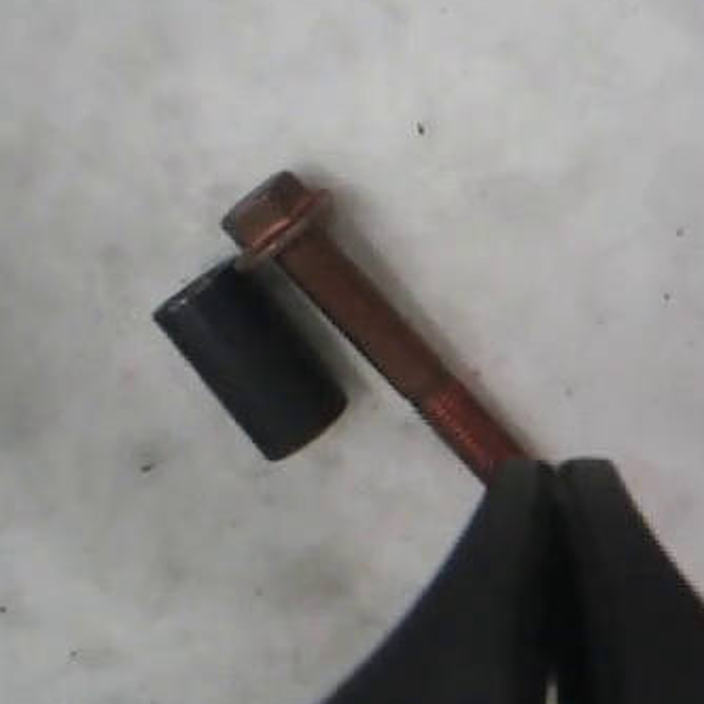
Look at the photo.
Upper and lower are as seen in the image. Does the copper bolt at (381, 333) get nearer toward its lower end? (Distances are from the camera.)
Nope
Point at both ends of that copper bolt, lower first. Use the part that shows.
(507, 471) and (251, 192)
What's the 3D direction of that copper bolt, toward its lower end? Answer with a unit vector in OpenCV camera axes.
(0.65, 0.71, 0.26)
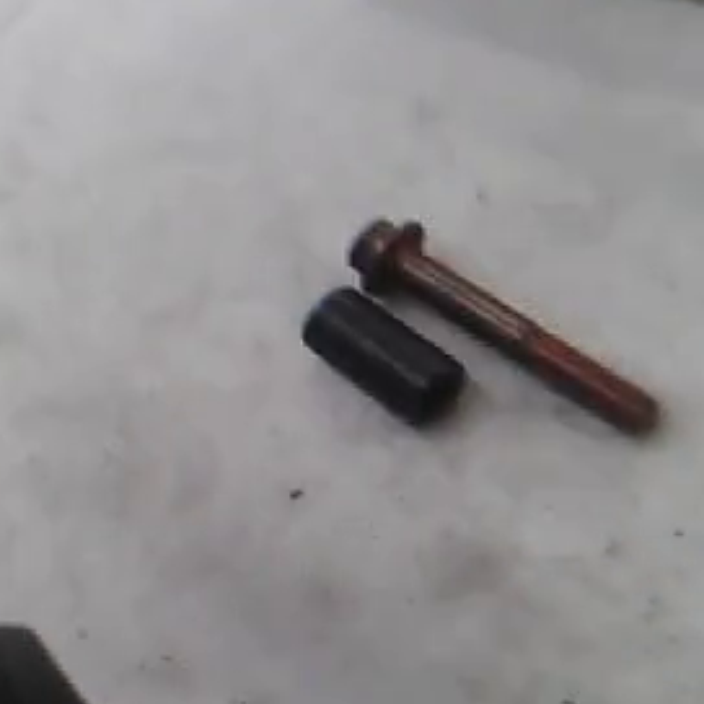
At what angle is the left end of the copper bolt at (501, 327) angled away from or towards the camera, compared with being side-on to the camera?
25° away
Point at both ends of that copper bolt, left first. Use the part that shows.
(360, 235) and (655, 426)
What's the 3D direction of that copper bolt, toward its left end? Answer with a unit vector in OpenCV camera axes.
(-0.69, -0.55, 0.47)
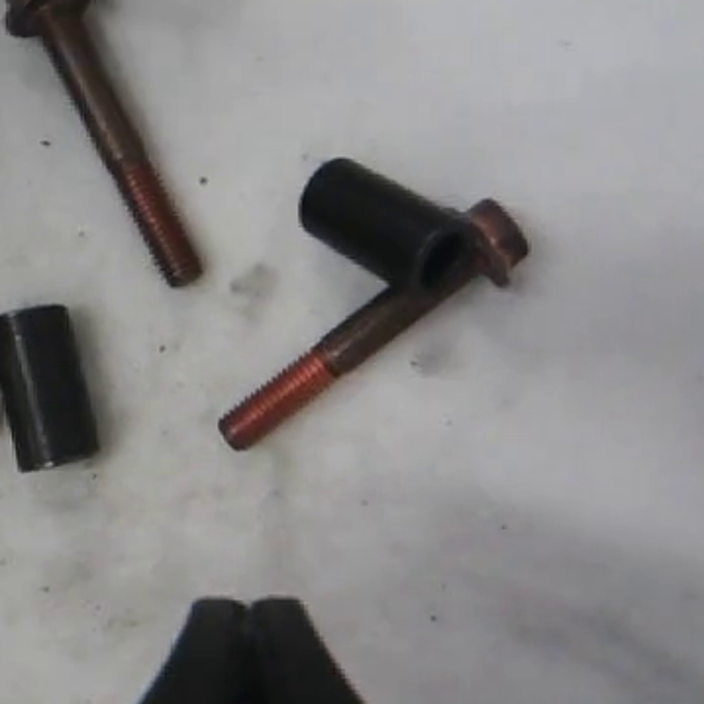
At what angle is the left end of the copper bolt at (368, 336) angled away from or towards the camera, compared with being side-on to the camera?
6° away
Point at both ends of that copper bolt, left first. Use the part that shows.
(222, 435) and (522, 232)
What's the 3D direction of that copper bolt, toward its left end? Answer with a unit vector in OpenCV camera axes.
(-0.82, 0.56, 0.12)
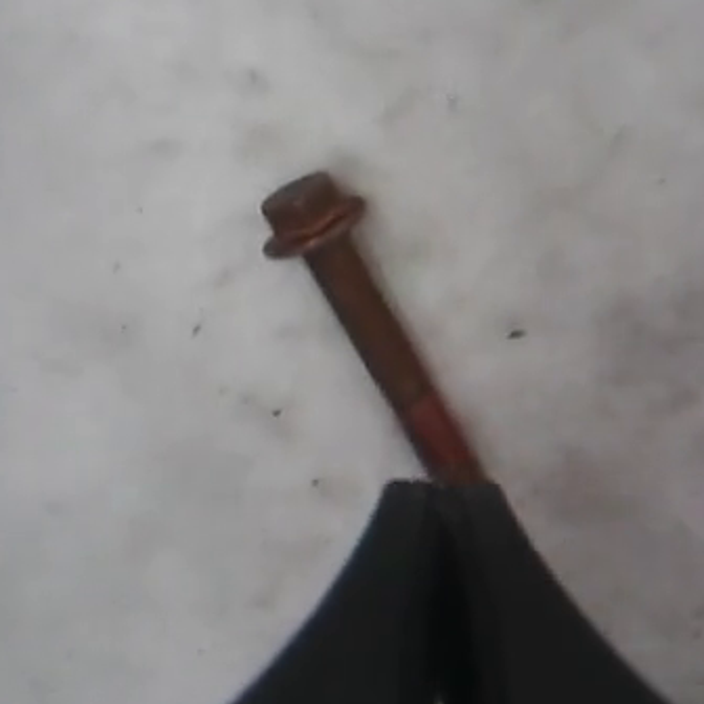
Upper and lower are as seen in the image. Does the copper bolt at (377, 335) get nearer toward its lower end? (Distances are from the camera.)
Nope
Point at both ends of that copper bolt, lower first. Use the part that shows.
(466, 488) and (288, 184)
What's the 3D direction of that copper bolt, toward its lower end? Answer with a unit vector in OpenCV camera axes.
(0.48, 0.80, 0.36)
